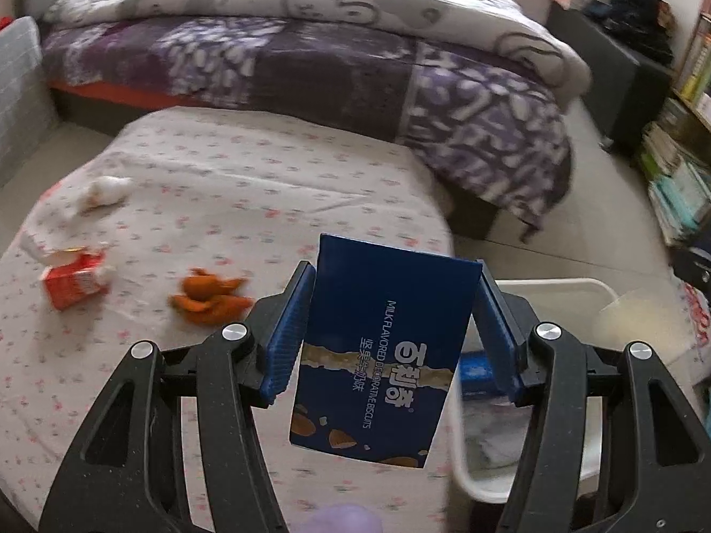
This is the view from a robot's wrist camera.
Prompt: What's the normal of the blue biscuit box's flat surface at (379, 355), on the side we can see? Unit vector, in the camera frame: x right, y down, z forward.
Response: x=-0.12, y=0.04, z=-0.99

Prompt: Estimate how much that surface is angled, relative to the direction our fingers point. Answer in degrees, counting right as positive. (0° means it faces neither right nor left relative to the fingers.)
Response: -2

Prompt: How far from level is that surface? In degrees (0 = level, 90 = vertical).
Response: 35°

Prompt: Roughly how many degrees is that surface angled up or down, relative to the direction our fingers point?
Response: Up by 27°

